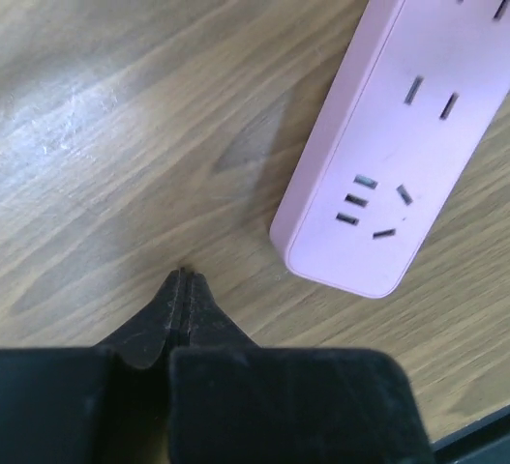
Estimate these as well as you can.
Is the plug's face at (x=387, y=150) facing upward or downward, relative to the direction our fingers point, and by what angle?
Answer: 32° upward
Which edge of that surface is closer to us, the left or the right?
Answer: the left edge
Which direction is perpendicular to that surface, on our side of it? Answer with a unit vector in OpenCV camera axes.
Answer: [0.17, 0.32, -0.93]
